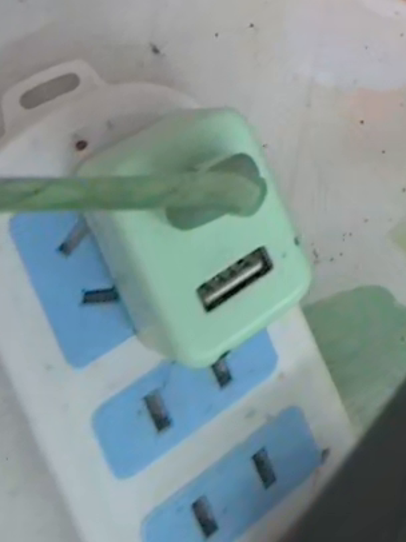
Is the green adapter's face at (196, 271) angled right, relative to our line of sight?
yes
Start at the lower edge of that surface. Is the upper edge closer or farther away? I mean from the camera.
closer
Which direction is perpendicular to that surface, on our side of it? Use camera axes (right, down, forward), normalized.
[0.23, 0.15, -0.96]
